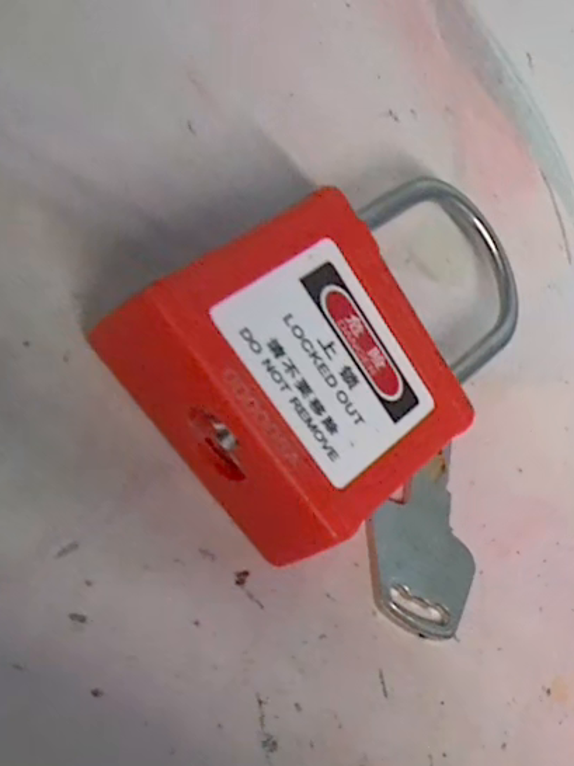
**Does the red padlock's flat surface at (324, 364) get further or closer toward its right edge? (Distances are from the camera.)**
Further.

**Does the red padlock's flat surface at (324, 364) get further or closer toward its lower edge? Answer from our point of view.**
Closer.

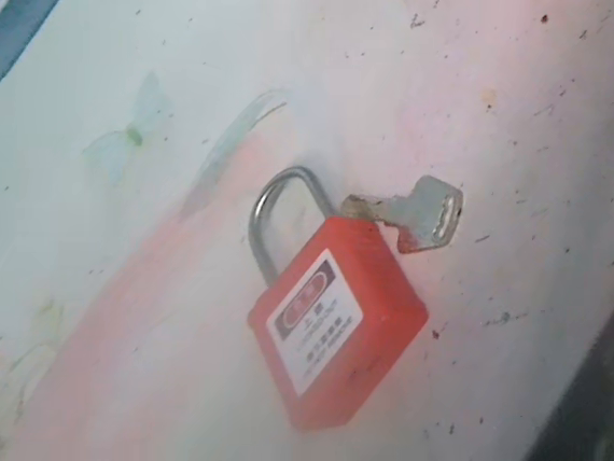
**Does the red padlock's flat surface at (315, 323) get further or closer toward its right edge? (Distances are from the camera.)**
Closer.

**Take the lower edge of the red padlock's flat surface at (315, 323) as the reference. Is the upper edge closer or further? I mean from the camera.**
Further.

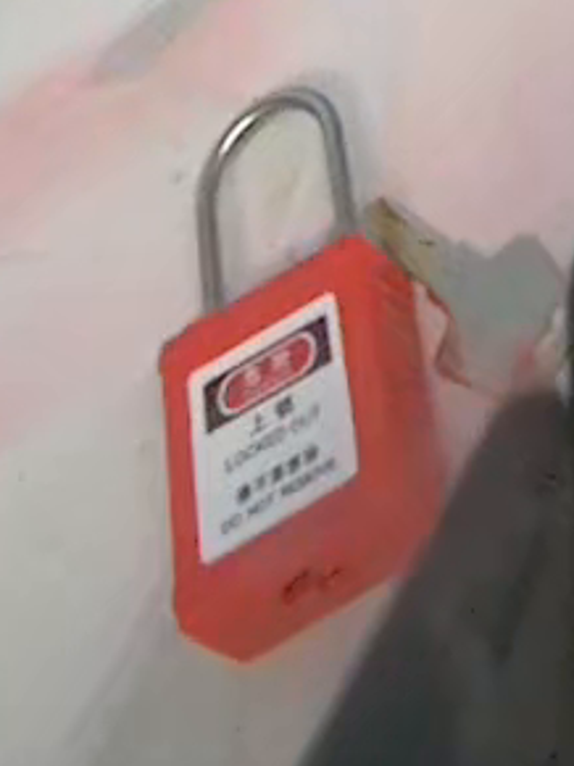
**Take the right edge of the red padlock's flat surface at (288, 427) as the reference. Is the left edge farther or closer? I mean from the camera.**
Farther.

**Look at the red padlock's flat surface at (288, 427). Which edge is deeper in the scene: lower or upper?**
The upper edge.

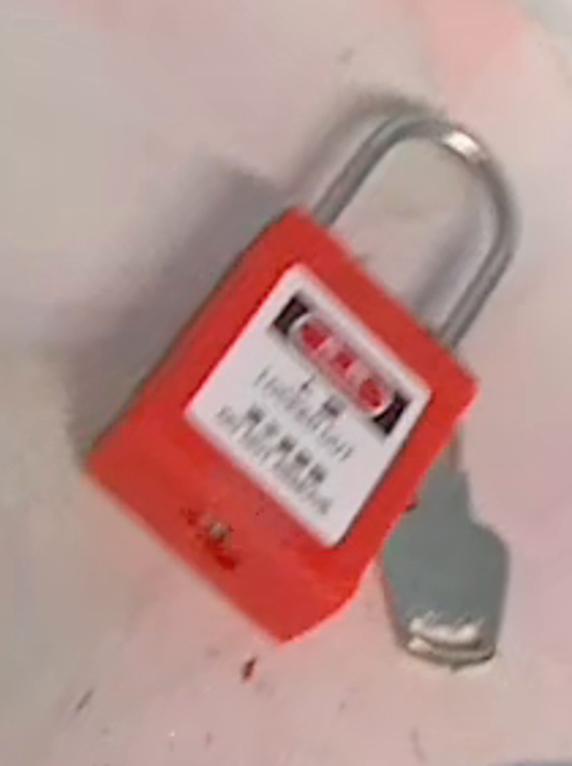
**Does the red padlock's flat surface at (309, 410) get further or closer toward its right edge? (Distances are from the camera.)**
Further.

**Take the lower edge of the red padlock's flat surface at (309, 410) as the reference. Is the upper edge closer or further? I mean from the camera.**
Further.

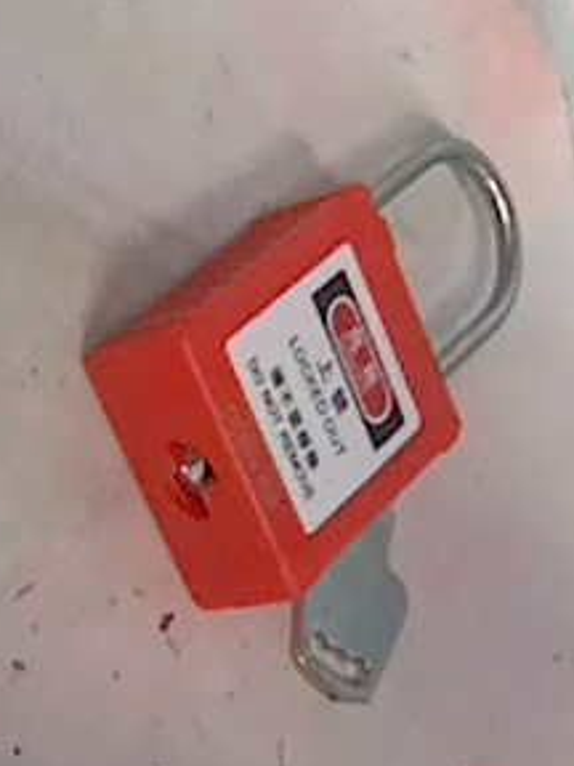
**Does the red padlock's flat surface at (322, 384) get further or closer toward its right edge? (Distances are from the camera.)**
Further.

